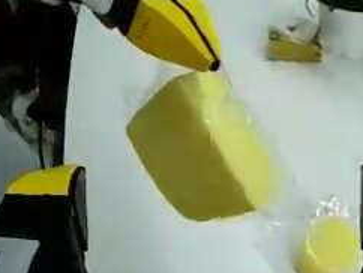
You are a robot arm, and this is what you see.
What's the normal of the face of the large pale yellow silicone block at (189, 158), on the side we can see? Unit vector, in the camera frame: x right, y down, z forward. [-0.63, 0.32, -0.71]
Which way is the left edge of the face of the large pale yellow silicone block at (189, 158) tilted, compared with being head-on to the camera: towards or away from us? Away
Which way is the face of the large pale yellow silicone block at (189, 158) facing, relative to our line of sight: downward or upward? Down
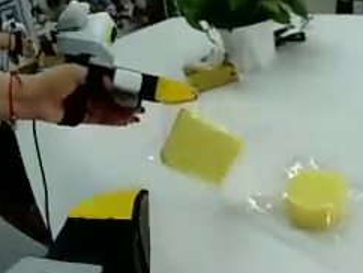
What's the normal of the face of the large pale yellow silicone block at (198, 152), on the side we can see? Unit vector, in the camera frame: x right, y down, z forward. [-0.08, 0.00, -1.00]
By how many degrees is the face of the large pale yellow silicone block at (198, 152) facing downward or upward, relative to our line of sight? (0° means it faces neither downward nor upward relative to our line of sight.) Down by 3 degrees
